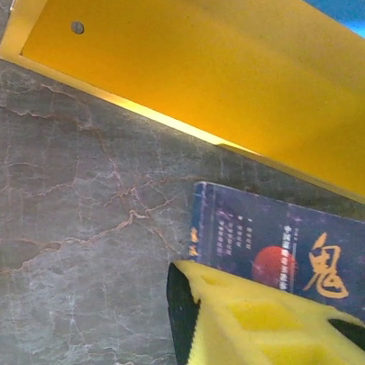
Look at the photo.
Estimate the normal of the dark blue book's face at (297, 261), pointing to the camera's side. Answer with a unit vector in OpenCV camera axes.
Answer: x=0.60, y=-0.11, z=-0.79
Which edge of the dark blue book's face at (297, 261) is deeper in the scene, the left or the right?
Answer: Right
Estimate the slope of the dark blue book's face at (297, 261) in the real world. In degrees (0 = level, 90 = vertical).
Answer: 2 degrees
